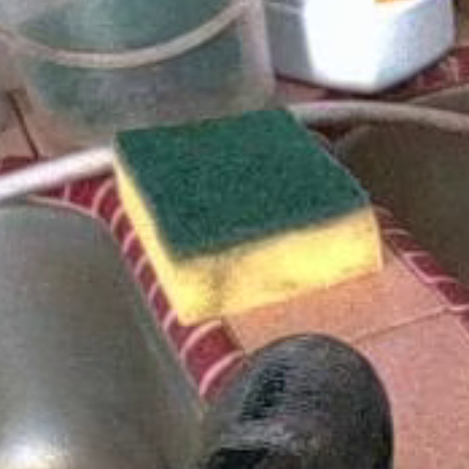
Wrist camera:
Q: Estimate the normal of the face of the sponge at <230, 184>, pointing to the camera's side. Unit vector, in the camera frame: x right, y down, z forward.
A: [-0.16, -0.84, -0.52]
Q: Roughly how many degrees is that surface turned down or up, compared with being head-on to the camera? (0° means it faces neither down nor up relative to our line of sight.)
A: up by 61°
